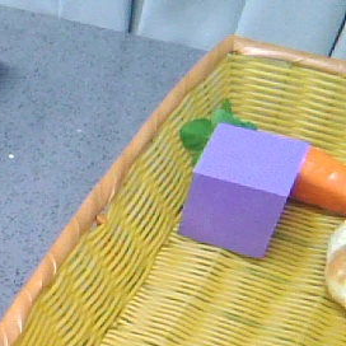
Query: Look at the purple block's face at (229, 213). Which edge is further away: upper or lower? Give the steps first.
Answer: Normal (right, down, forward): (-0.29, 0.57, -0.77)
Result: Lower.
